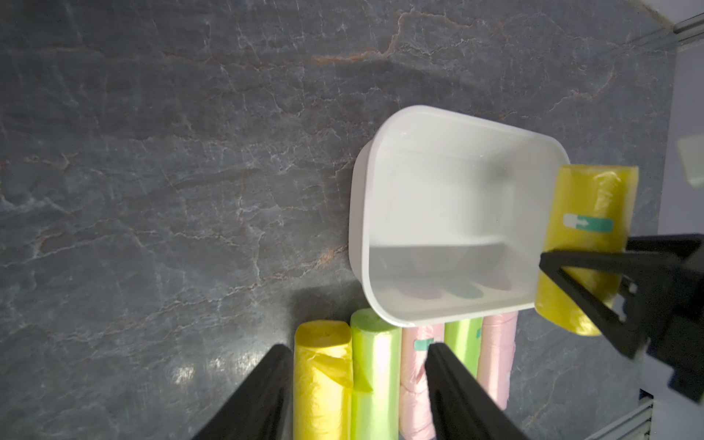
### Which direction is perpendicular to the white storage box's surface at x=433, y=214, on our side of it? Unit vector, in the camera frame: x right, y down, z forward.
x=0.35, y=0.09, z=-0.93

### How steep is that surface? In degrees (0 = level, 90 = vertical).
1°

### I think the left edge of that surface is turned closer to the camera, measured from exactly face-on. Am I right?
Yes

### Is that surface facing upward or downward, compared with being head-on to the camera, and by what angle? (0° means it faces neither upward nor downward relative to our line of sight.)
Downward by 5°

